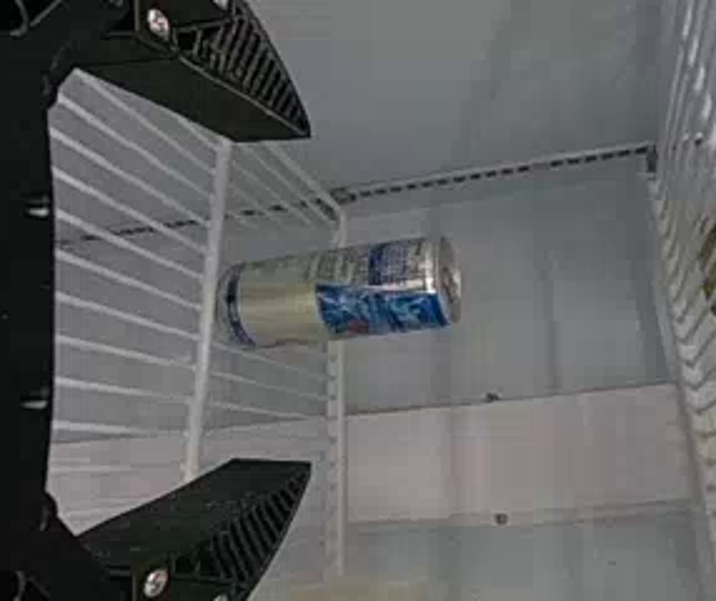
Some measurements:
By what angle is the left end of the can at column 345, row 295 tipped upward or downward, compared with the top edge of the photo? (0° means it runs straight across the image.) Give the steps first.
Ends: left column 216, row 308; right column 460, row 283
Result: Downward by 6°
